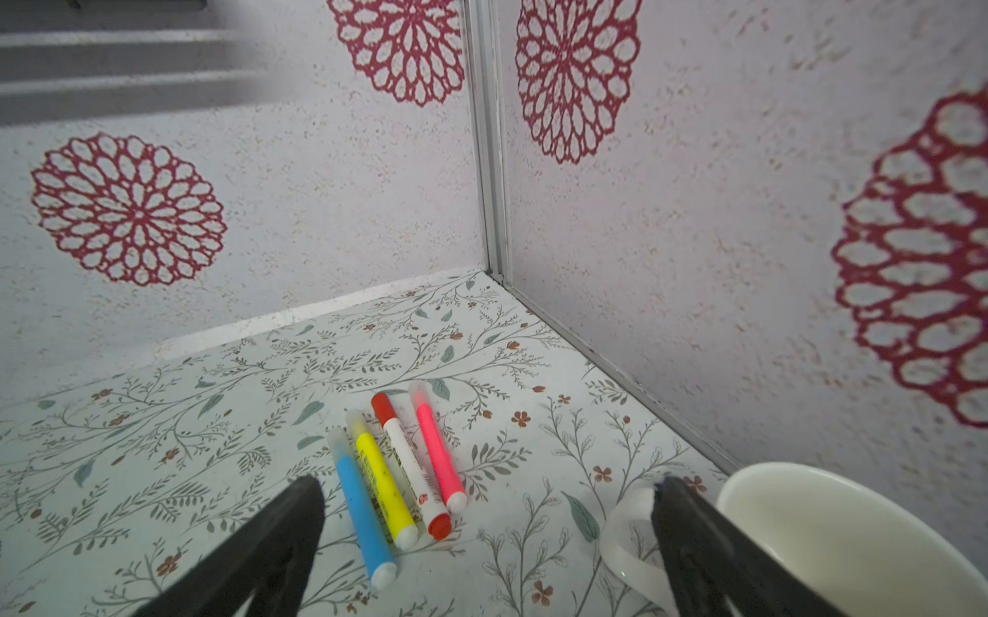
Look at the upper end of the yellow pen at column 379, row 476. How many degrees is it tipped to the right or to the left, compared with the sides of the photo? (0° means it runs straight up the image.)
24 degrees left.
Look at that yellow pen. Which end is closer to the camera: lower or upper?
Lower.
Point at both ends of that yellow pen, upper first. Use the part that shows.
column 350, row 410 and column 411, row 547
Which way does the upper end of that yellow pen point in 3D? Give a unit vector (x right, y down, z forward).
(-0.58, -0.35, 0.74)
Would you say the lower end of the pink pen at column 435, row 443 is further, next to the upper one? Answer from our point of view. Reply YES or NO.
NO
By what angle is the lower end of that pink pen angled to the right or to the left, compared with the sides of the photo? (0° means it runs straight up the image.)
19 degrees right.
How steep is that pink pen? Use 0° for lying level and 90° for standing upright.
1 degree.
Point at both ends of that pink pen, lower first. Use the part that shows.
column 459, row 512 and column 414, row 381
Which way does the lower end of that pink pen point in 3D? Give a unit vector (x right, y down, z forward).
(0.40, 0.40, -0.82)
